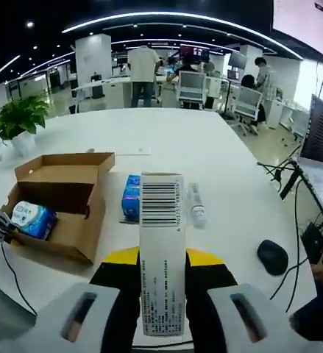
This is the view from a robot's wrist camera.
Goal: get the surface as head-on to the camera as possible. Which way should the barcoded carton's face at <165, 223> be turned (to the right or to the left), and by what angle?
turn it 5° left
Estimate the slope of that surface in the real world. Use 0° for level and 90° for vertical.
30°
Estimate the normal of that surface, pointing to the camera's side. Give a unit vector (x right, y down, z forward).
x=0.06, y=-0.32, z=-0.95
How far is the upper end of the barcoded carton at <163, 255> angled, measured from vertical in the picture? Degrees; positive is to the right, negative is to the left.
-3
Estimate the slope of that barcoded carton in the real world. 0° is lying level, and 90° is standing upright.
28°
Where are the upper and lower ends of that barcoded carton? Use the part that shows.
<158, 172> and <167, 335>
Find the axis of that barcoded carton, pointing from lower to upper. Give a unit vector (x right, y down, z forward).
x=-0.06, y=-0.93, z=0.36
